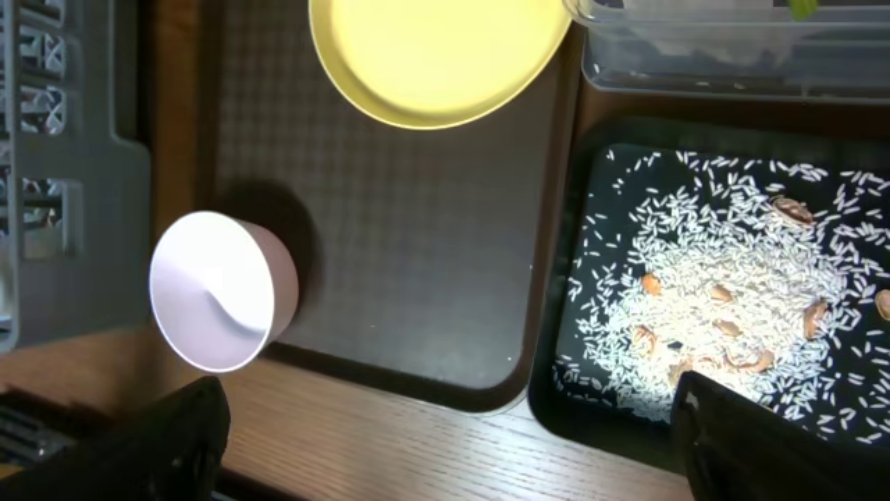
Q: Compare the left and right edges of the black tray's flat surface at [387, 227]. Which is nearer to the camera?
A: Right.
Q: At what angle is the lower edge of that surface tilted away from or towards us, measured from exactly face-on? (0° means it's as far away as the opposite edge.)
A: 2 deg away.
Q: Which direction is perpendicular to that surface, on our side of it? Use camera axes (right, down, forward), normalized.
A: x=-0.33, y=0.07, z=-0.94
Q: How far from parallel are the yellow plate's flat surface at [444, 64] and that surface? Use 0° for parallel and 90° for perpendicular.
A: 1 deg.
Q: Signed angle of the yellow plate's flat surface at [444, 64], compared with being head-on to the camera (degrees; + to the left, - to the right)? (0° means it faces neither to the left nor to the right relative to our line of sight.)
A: 19
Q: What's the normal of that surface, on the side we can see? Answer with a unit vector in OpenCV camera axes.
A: x=-0.31, y=0.06, z=-0.95
